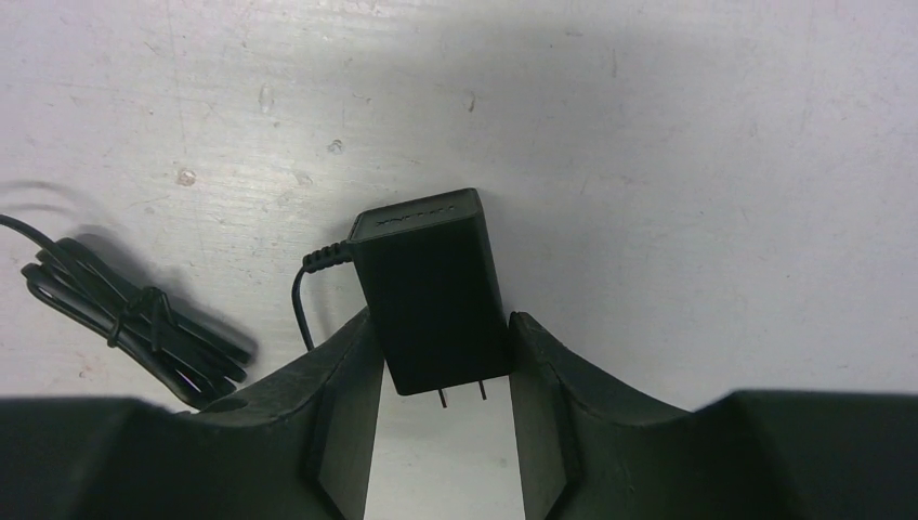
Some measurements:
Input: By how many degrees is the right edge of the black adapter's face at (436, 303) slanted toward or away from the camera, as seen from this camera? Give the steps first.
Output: Normal (right, down, forward): [0.04, 0.44, -0.90]
Result: 0 deg
